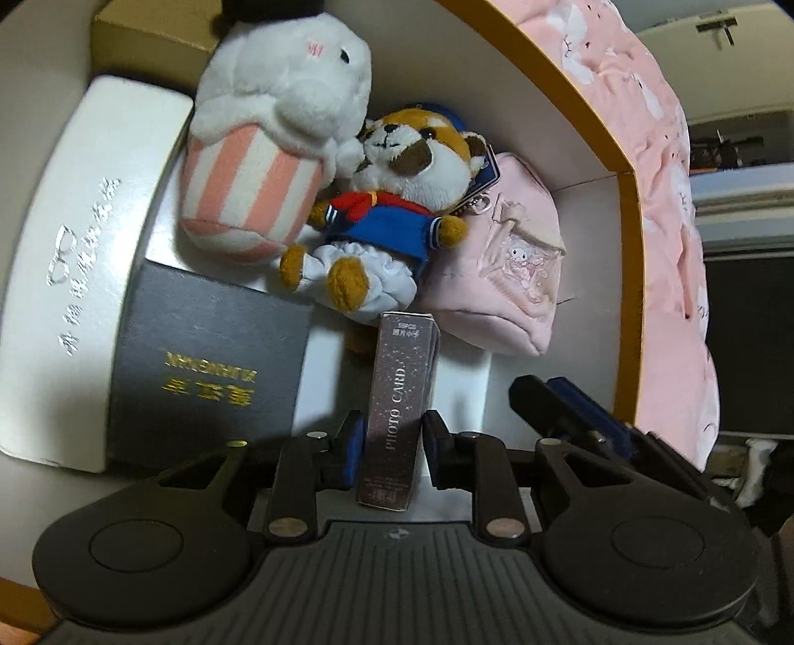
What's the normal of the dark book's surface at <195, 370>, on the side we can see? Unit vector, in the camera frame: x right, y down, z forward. x=0.56, y=-0.05, z=-0.83
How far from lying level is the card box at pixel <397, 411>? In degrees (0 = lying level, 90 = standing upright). 3 deg
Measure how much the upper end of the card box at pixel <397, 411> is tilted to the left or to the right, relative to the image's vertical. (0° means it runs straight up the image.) 7 deg right
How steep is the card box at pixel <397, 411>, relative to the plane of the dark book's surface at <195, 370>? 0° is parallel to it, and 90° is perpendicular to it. 2 deg
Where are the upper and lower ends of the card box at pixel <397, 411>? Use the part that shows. <409, 311> and <385, 510>
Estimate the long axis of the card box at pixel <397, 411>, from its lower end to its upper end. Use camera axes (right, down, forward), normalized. x=0.12, y=-0.98, z=0.17
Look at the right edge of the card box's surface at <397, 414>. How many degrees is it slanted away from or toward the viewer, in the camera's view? 3 deg toward
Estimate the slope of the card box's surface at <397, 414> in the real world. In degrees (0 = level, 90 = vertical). 36 deg
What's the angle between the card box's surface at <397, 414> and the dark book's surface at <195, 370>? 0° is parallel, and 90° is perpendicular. 37 deg
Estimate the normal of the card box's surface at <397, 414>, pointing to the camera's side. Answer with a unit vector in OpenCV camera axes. x=-0.05, y=-0.17, z=-0.98
